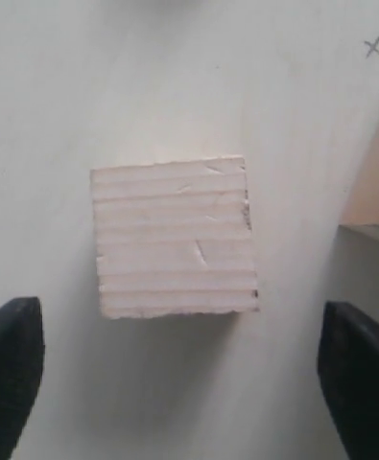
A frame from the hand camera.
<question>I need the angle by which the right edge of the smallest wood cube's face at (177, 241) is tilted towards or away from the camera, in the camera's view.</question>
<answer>towards by 6 degrees</answer>
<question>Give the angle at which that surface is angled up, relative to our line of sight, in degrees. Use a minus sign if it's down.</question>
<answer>0</answer>
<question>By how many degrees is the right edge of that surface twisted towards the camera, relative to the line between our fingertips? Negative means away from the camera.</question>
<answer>5</answer>
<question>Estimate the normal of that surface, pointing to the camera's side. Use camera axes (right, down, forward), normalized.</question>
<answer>[-0.08, -0.03, -1.00]</answer>
